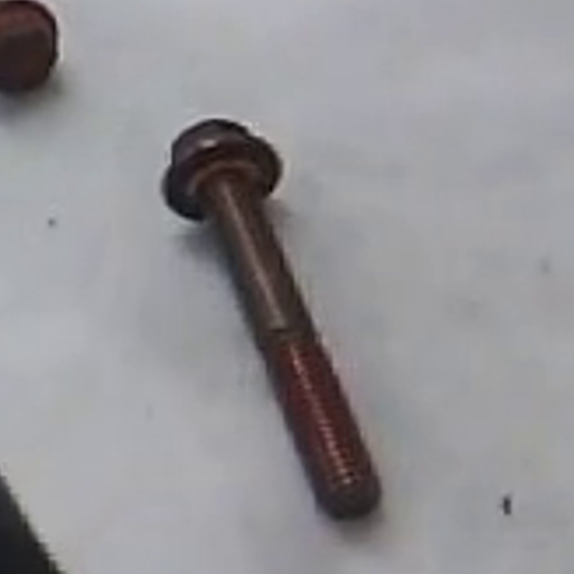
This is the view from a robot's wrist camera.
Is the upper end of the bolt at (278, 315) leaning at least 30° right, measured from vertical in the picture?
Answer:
No.
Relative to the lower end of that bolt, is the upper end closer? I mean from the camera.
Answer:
No.
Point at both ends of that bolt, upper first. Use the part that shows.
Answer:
(202, 122) and (359, 518)
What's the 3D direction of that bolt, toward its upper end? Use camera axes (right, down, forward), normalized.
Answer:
x=-0.29, y=-0.76, z=0.58
